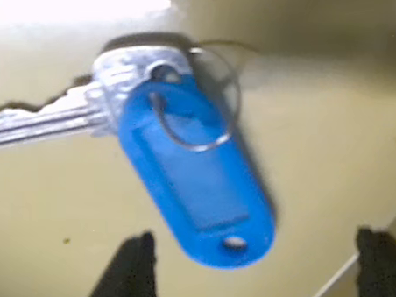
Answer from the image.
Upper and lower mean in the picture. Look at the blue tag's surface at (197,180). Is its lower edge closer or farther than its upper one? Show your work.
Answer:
Normal (right, down, forward): [-0.09, 0.66, -0.75]
Result: Farther.
